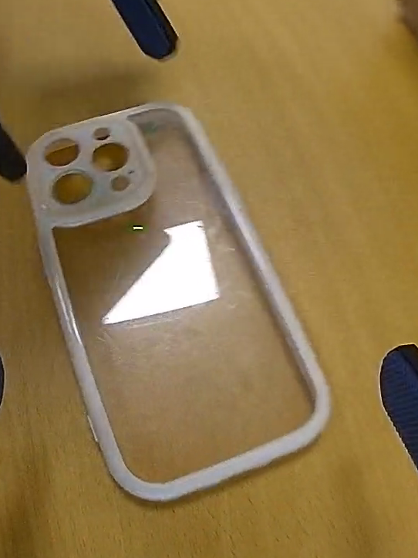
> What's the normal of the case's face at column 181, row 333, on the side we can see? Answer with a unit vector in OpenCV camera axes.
x=0.04, y=-0.44, z=-0.90
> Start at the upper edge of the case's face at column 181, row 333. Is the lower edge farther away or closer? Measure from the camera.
closer
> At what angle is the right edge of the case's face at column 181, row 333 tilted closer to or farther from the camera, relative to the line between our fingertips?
0°
